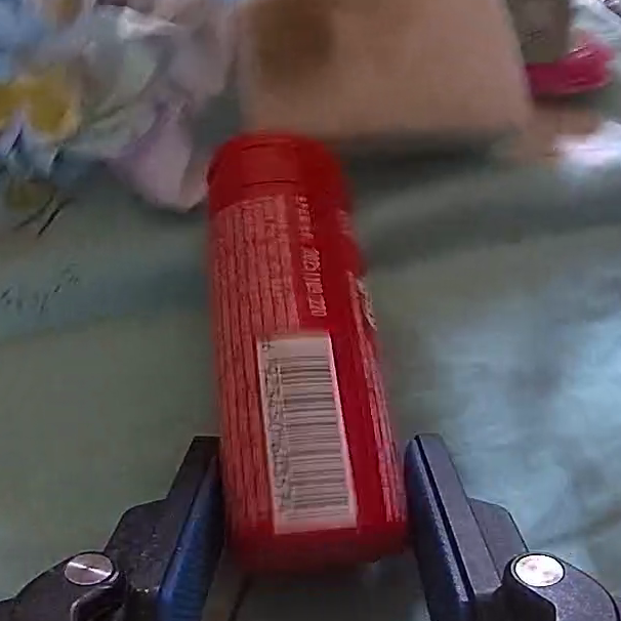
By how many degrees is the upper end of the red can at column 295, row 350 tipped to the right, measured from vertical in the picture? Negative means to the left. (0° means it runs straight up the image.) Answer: -7
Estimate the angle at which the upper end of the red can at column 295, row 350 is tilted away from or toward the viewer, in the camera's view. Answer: away from the viewer by 32 degrees
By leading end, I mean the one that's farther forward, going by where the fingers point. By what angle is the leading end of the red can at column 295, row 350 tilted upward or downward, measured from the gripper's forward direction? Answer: upward by 41 degrees
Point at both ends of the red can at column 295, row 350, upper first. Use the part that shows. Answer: column 269, row 132 and column 323, row 568
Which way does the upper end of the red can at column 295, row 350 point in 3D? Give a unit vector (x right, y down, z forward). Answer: x=-0.12, y=-0.84, z=0.52
